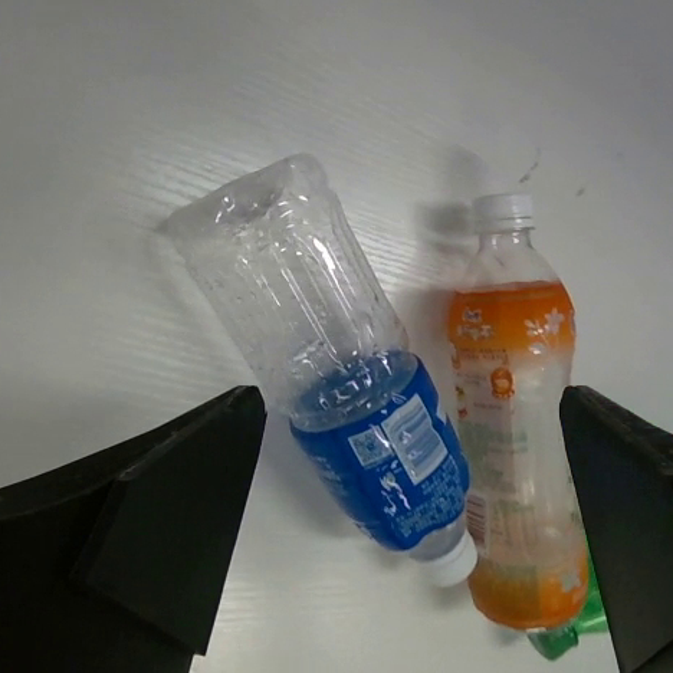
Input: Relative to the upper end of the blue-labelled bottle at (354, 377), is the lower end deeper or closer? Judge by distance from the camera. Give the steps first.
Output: Ends: lower (452, 585); upper (257, 170)
Axis, upper to lower (right, down, forward): (0.41, 0.89, 0.19)
Result: deeper
